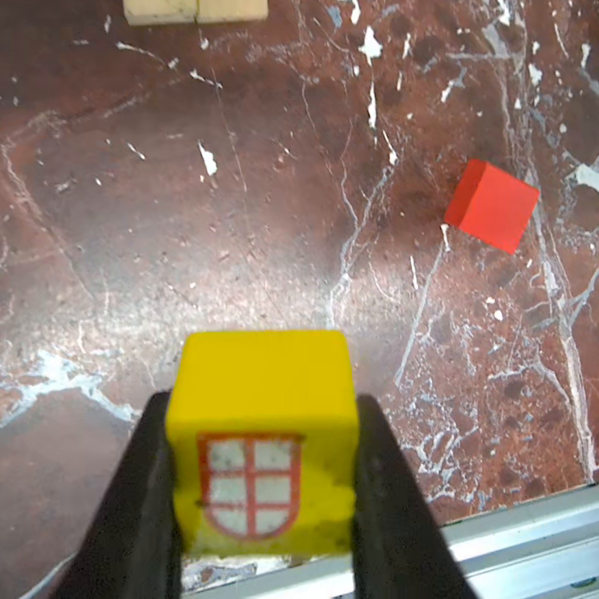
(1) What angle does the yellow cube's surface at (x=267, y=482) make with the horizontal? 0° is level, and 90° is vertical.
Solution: 16 degrees.
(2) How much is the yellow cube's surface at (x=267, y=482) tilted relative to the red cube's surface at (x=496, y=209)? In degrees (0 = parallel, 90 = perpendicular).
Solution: 16 degrees.
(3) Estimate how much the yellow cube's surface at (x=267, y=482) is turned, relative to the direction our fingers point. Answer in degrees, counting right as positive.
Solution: 2
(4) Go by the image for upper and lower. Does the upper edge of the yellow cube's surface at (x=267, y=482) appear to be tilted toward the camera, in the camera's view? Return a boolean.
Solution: True
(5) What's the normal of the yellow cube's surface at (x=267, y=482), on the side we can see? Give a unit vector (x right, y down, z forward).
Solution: (0.07, 0.58, -0.81)
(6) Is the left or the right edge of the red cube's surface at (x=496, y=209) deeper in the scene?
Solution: Right.
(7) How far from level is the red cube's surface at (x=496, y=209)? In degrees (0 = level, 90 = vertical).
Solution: 1 degree.
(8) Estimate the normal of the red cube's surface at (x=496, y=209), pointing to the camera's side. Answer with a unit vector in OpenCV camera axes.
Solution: (0.22, 0.36, -0.90)
